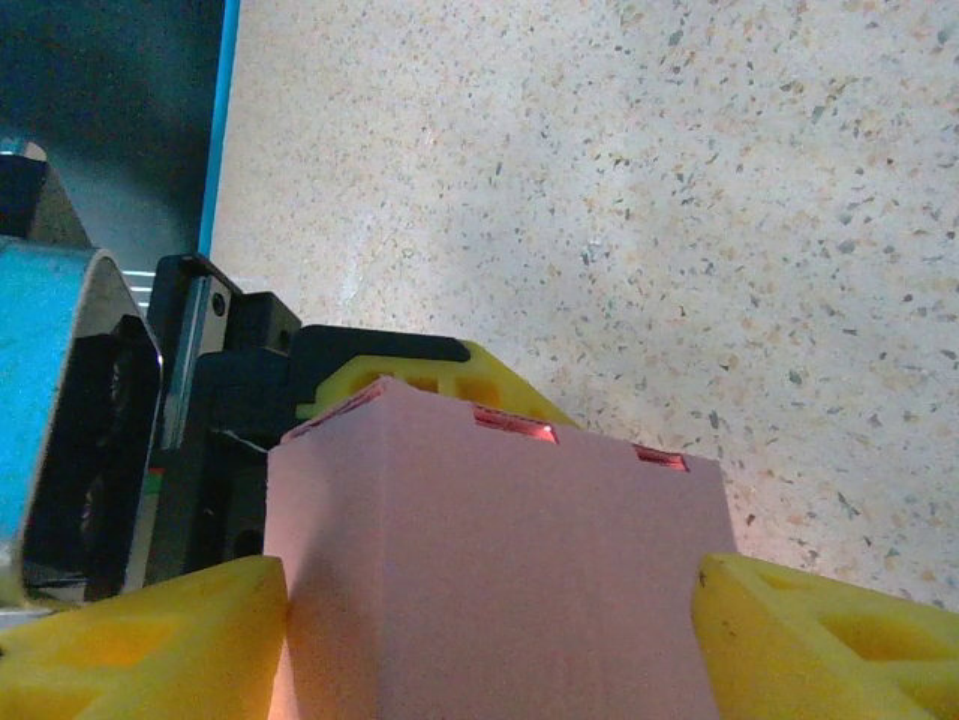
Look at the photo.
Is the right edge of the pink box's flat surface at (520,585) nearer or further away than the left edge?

further away

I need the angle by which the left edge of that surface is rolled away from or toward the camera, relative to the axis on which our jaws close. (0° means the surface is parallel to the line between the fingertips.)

42° toward the camera

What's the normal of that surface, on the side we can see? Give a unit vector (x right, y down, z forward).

(0.65, -0.36, -0.67)

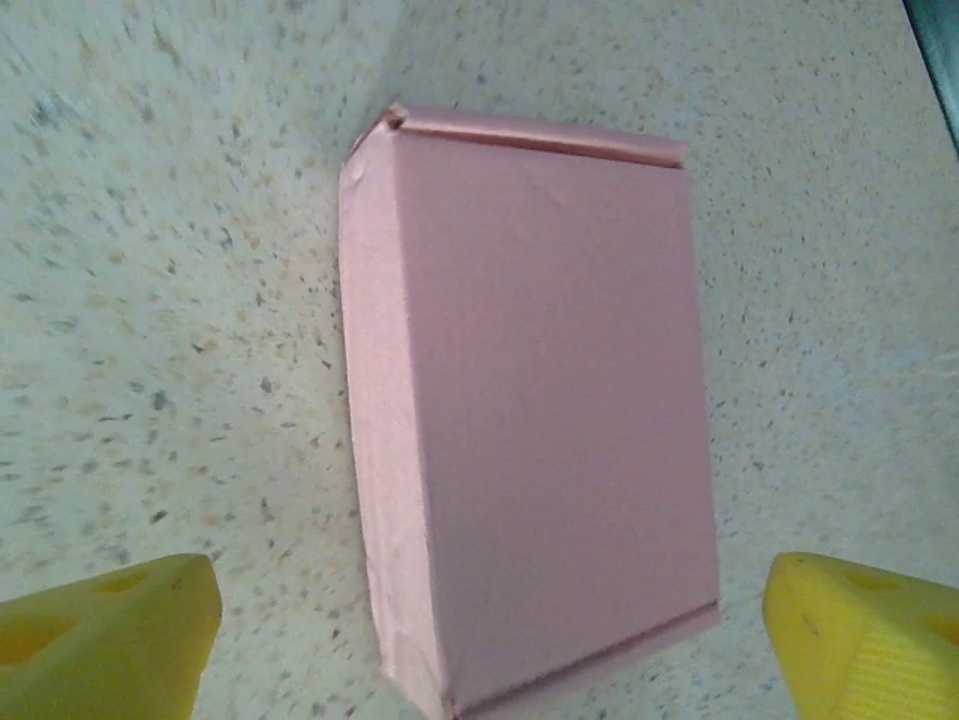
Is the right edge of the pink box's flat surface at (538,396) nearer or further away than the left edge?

further away

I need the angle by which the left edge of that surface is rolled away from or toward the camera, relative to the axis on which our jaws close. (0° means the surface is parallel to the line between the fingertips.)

31° toward the camera

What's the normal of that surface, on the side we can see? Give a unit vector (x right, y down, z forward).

(0.50, -0.04, -0.87)

